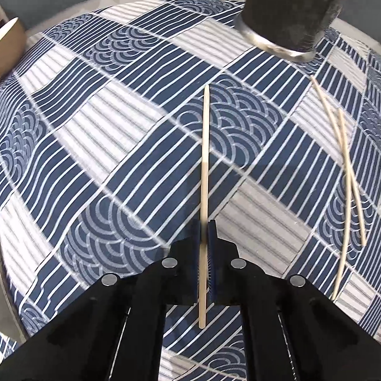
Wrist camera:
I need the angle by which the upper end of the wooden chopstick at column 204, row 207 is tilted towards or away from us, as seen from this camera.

8 degrees away from us.

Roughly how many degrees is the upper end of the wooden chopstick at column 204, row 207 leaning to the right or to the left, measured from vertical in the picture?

1 degree to the right.

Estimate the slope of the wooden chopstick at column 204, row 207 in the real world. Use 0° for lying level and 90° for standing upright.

0 degrees.

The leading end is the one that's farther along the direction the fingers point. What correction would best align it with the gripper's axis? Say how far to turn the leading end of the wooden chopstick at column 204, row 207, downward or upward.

Turn it 61 degrees downward.

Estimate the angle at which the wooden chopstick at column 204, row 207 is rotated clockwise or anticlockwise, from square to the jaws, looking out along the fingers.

1 degree clockwise.

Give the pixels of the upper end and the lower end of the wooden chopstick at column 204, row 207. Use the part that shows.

column 206, row 84 and column 201, row 328

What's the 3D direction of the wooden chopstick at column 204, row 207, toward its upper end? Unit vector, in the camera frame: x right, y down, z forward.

x=0.03, y=-0.98, z=0.18

